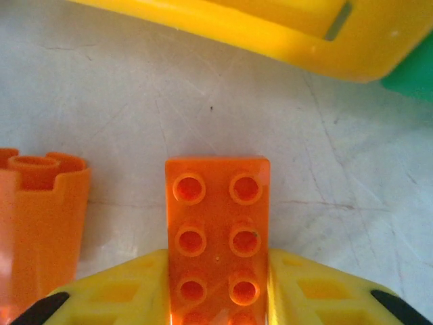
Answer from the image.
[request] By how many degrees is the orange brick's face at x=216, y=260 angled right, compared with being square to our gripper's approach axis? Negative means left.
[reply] 0
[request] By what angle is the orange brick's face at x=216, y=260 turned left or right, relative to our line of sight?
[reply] 0 degrees
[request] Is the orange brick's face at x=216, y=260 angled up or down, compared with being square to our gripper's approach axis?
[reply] Up
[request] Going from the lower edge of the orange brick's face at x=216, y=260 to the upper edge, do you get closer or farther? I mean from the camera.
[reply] Closer
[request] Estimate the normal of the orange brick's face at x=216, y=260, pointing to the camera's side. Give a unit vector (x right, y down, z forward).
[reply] [0.00, 0.09, -1.00]
